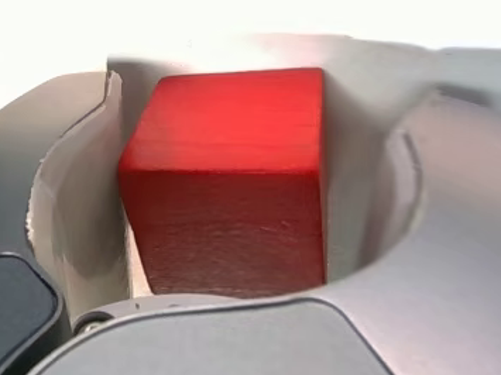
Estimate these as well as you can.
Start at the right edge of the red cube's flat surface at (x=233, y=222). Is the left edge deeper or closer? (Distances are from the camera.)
deeper
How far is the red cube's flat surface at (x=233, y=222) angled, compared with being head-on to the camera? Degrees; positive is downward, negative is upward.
39
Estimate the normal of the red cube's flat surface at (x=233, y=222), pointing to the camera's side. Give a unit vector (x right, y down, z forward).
x=-0.08, y=0.58, z=-0.81
